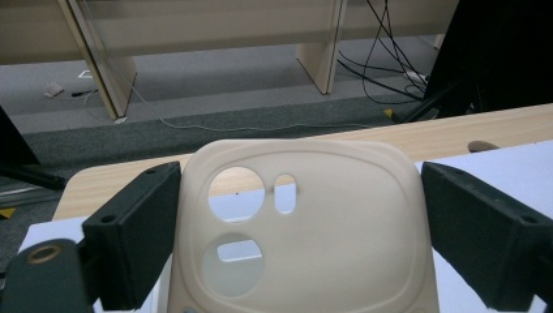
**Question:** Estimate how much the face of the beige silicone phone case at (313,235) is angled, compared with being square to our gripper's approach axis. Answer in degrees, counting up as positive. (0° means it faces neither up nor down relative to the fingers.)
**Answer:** 25

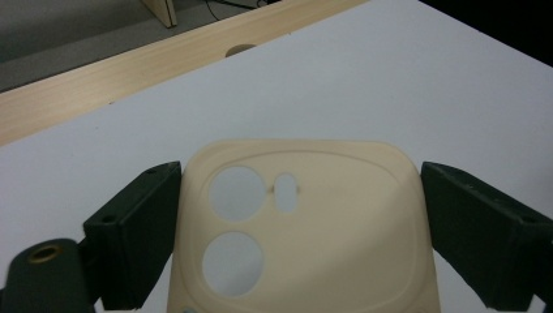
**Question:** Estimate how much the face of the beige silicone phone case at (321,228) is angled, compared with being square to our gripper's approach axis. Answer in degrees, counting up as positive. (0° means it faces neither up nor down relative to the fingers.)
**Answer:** 32

